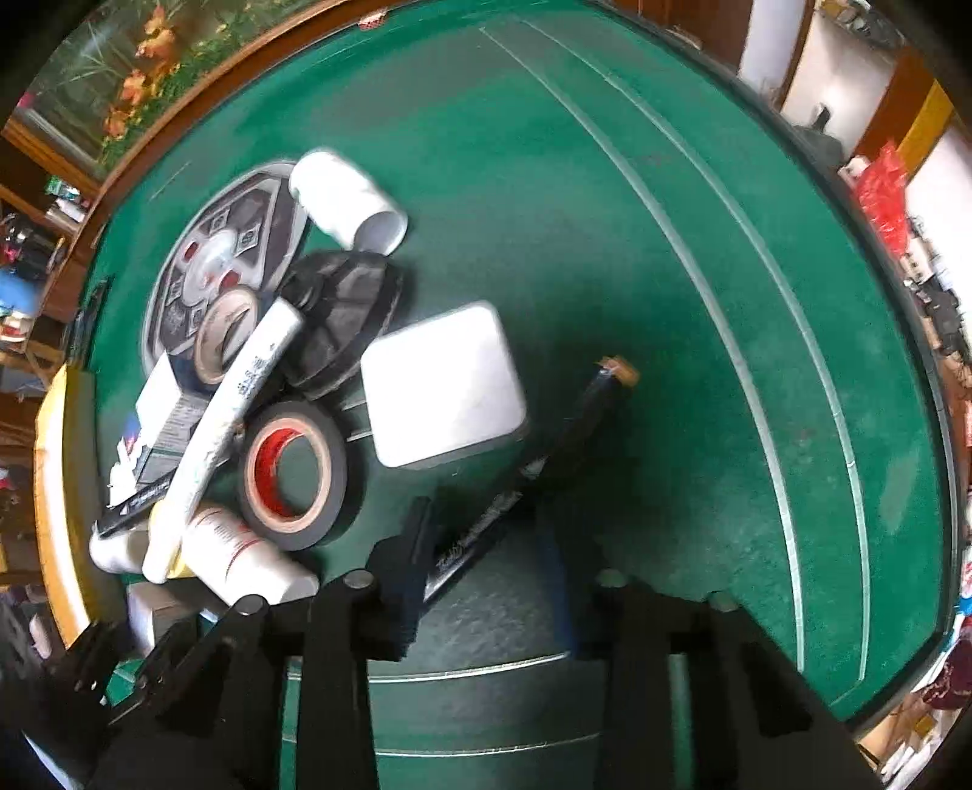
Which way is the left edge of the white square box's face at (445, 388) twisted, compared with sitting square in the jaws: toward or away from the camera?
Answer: away
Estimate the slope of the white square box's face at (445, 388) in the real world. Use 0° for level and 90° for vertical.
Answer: 3°
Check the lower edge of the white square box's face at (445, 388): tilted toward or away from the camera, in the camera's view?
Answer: toward
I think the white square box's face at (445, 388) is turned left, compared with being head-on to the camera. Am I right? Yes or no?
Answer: yes
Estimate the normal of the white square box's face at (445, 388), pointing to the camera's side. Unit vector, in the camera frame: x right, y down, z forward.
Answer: x=-0.19, y=-0.21, z=-0.96
